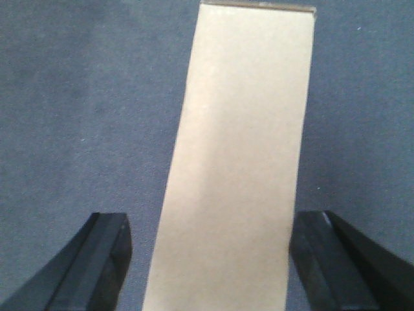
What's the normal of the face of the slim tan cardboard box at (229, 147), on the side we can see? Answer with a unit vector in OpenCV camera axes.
(-0.09, -0.18, -0.98)
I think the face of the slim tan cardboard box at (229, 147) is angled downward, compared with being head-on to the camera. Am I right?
nope
